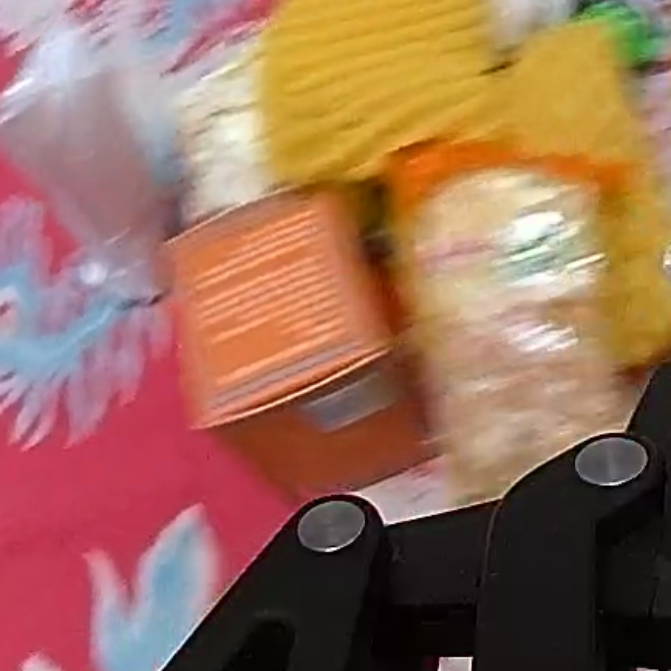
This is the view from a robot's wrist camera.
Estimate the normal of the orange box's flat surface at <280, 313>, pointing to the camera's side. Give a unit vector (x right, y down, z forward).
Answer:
(-0.34, -0.47, -0.81)
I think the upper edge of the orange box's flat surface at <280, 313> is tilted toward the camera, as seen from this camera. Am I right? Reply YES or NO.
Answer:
NO
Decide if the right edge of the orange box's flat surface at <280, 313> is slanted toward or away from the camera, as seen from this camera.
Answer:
toward
